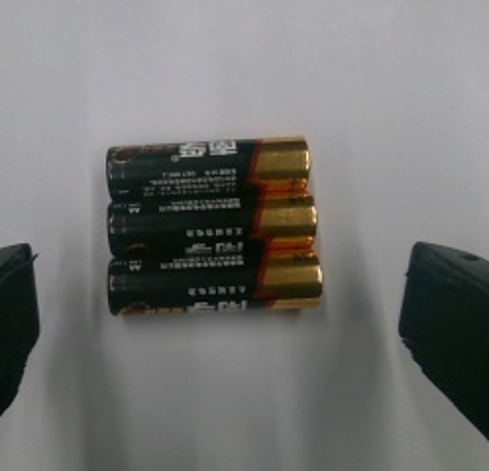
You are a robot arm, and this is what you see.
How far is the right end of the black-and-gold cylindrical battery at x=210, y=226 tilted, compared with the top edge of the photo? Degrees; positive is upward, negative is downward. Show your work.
Ends: right x=317, y=222; left x=108, y=230
Result: 2
